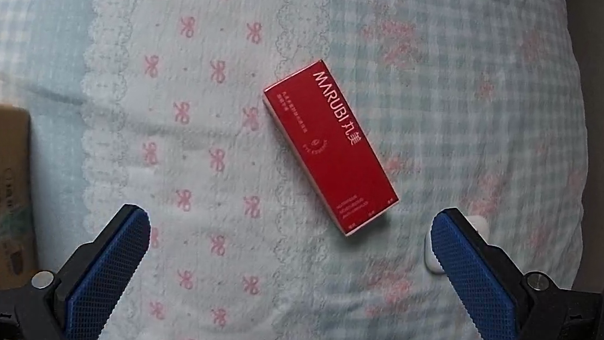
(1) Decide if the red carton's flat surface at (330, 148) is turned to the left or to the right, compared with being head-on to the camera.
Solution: Right.
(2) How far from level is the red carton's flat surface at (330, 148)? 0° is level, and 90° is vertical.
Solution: 3 degrees.
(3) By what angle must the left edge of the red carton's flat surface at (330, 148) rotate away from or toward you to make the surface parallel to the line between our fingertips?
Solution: Turn it away from me by 5 degrees.
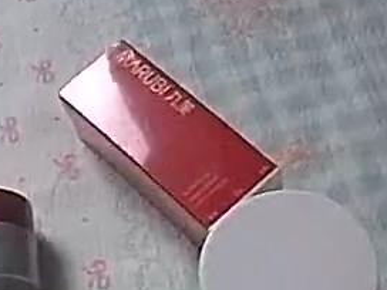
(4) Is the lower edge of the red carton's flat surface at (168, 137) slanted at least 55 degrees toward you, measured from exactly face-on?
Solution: No.
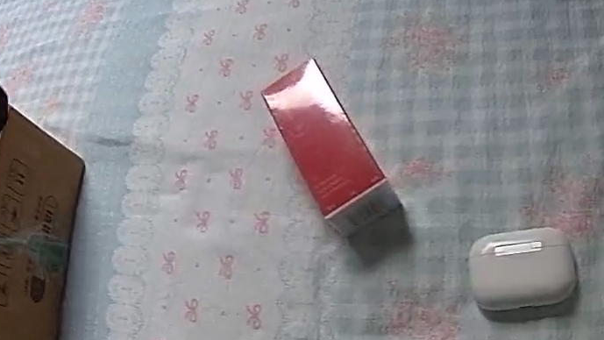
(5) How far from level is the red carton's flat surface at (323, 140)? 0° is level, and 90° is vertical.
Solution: 4 degrees.
